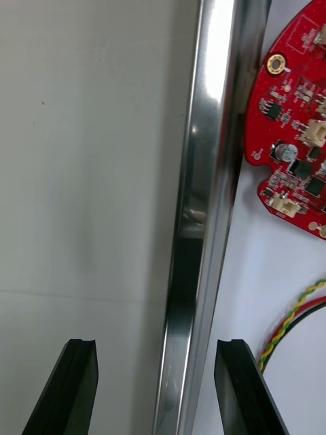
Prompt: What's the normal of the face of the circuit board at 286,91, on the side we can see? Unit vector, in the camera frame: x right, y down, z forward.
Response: x=-0.02, y=0.27, z=-0.96

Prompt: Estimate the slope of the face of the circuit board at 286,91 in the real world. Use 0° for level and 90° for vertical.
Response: 3 deg.

